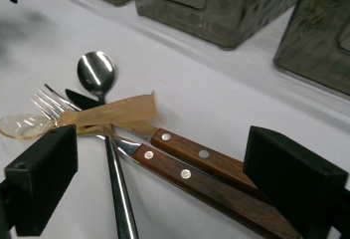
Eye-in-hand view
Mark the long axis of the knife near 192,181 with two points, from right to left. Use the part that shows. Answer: 297,237 and 112,138
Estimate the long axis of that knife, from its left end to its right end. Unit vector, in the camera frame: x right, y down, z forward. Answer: (0.87, 0.36, -0.32)
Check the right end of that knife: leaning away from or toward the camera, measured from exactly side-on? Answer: toward
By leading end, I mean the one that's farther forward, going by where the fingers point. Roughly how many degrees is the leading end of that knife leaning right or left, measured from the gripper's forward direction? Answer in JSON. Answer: {"direction": "left", "degrees": 56}
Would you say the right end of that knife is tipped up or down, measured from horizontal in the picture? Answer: down
